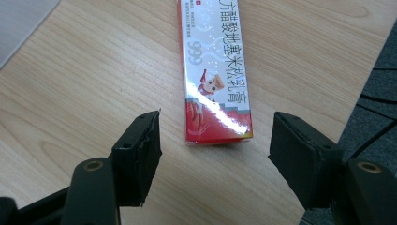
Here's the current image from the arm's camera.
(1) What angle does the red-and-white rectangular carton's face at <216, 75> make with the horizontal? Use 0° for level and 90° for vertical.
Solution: 2 degrees
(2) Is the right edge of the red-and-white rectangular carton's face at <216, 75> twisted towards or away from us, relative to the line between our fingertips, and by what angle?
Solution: Towards by 1 degree
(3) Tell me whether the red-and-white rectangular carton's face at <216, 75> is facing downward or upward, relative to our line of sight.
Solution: Up
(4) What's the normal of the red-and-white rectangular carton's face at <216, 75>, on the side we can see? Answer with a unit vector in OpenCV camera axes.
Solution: (-0.01, -0.20, -0.98)
